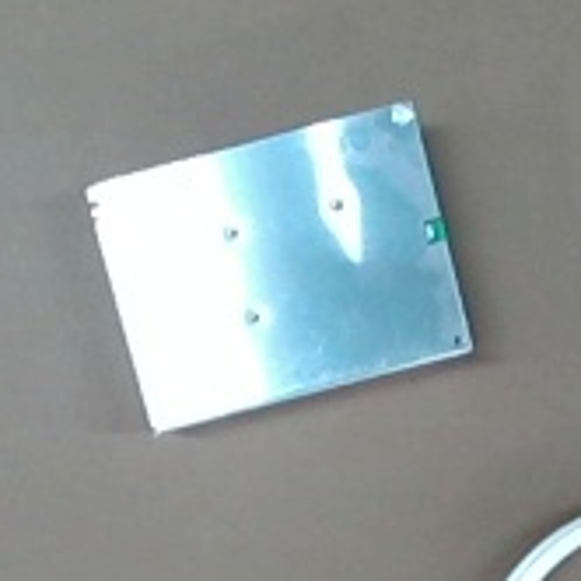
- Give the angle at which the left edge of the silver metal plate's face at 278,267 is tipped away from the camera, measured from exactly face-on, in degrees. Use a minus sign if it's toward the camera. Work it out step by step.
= Normal (right, down, forward): x=-0.04, y=-0.05, z=-1.00
Result: 3
